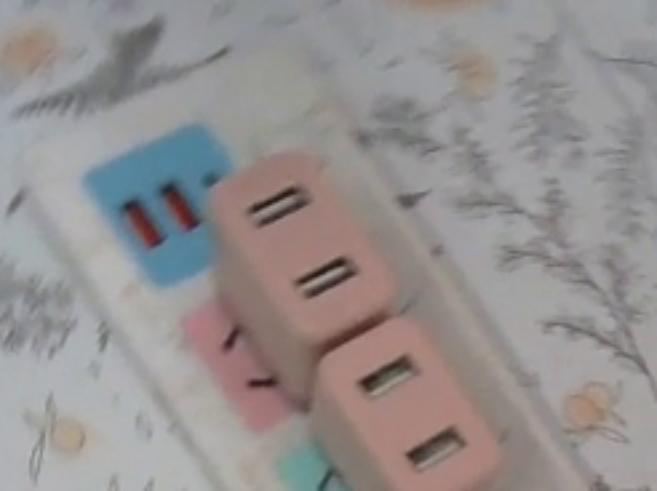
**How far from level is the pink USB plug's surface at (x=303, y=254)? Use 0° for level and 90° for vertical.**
2°.

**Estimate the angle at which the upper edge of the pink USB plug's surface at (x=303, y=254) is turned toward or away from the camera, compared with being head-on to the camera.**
Away by 28°.

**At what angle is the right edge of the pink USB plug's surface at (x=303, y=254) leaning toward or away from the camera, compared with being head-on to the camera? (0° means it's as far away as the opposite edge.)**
0°.

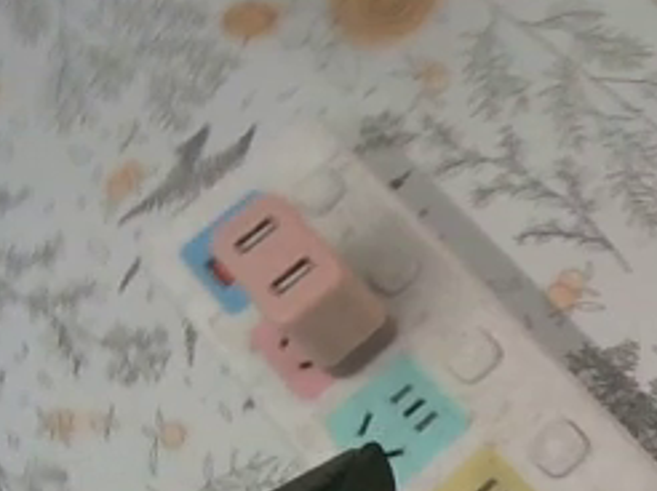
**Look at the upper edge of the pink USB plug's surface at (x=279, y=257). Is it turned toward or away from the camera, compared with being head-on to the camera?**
Away.

